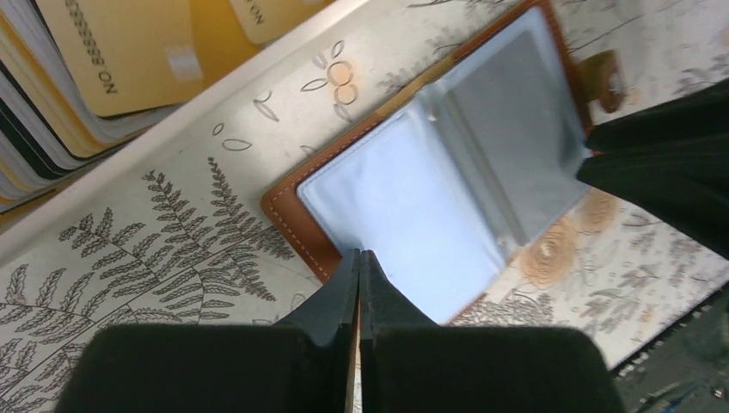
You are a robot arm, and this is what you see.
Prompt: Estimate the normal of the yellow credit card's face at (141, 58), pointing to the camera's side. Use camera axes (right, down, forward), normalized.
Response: [0.67, -0.04, -0.74]

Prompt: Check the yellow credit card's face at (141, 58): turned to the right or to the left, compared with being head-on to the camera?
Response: Right

